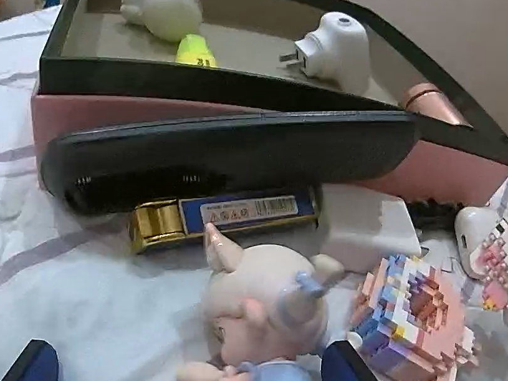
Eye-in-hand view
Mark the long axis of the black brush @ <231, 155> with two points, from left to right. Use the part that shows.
<41, 182> and <421, 142>

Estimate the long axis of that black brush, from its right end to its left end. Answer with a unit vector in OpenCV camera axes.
x=-0.95, y=0.12, z=-0.30

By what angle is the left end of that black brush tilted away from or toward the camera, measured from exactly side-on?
Toward by 19°

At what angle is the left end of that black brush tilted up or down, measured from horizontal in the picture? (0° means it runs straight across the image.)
Down by 6°

